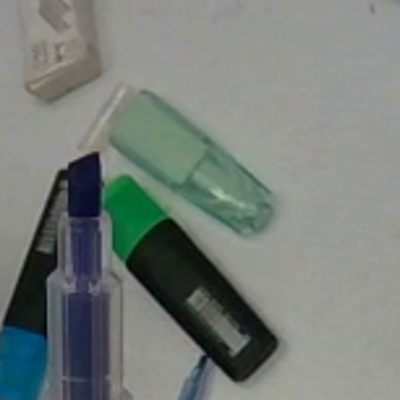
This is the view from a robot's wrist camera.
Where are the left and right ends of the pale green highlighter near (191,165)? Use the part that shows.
(113,105) and (267,224)
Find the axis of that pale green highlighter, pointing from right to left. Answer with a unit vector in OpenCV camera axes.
[-0.69, -0.51, 0.51]
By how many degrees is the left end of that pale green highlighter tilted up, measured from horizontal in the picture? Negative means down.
38
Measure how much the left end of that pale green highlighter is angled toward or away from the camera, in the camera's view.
32 deg away.
